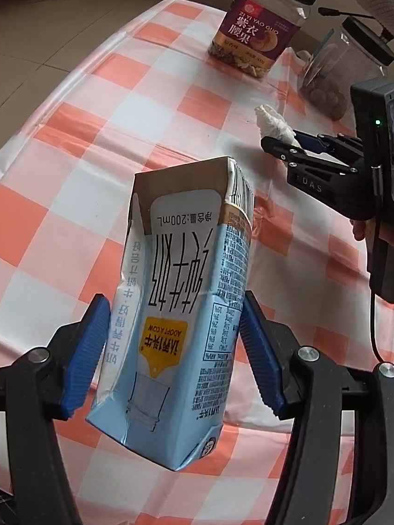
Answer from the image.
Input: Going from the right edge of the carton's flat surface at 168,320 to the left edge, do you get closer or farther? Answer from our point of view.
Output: Farther.
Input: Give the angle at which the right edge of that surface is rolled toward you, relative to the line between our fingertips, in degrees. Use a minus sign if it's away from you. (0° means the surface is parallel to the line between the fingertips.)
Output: 35
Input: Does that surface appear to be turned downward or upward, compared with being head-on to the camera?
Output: Upward.
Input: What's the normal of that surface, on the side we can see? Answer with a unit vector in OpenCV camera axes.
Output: [-0.50, -0.29, -0.81]
